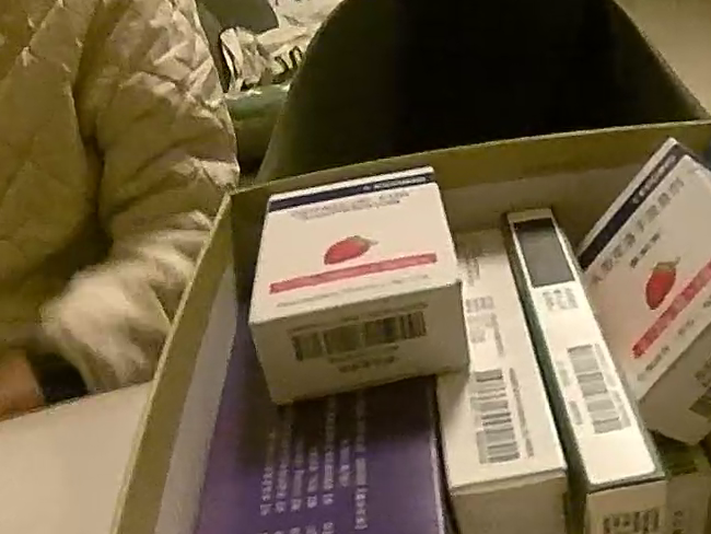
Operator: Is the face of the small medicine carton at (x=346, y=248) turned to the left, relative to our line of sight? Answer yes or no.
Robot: Yes.
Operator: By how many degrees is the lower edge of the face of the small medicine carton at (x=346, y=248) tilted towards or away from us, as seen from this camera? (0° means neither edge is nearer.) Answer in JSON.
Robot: {"direction": "towards", "degrees": 60}
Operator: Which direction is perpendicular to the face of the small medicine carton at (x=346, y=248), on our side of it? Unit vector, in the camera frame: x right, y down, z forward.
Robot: x=-0.14, y=-0.85, z=-0.51
